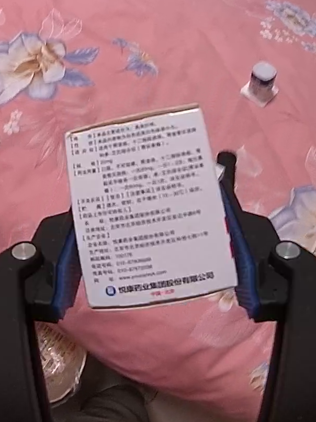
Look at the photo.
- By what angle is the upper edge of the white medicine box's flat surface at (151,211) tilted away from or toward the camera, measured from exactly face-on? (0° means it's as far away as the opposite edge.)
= away by 1°
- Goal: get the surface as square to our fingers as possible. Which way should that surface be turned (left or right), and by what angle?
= turn it right by 5°
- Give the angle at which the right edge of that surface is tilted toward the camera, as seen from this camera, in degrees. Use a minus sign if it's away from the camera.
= 5
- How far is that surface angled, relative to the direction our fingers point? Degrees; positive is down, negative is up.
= -34
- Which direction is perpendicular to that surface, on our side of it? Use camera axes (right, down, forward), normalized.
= x=-0.06, y=-0.02, z=-1.00
